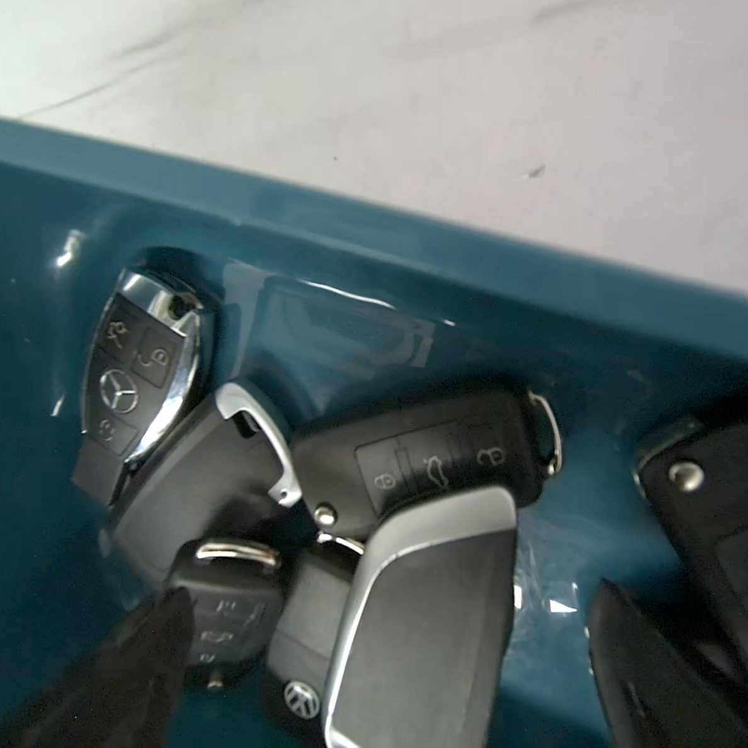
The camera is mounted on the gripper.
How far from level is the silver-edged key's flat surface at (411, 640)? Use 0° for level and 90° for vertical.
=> 8 degrees
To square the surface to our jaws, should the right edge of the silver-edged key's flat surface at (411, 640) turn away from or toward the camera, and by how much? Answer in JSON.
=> {"turn": "away", "degrees": 13}
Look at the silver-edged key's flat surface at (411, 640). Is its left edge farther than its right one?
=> yes
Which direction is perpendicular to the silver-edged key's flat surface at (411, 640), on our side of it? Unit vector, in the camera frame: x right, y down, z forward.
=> (-0.26, 0.04, -0.96)
